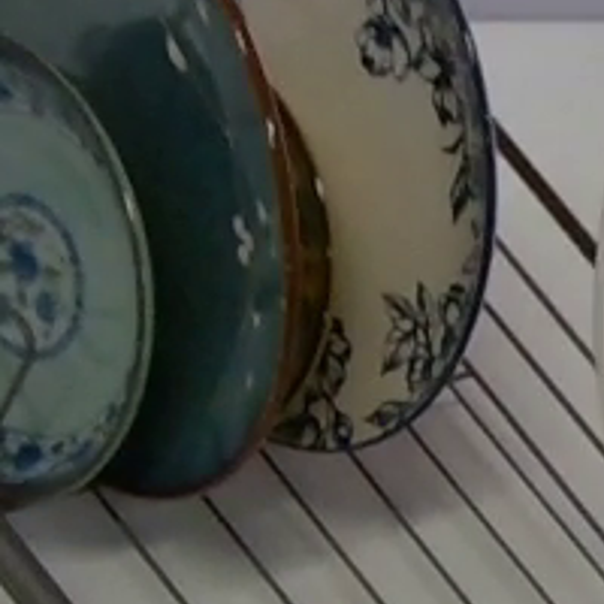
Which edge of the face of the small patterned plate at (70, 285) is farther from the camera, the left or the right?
Left.
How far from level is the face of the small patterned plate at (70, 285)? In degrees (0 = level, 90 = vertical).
67 degrees.
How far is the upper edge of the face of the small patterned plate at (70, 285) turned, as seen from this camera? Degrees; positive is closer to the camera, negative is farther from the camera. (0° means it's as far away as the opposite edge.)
5
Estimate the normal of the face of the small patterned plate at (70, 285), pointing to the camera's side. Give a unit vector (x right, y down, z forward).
[-0.63, 0.05, -0.78]
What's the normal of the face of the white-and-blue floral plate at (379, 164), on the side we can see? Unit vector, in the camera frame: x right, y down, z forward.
[-0.81, 0.04, -0.59]
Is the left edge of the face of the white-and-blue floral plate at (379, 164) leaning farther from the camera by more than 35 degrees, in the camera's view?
Yes.
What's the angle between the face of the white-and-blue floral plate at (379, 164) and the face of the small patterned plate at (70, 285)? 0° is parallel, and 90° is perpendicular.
15 degrees.
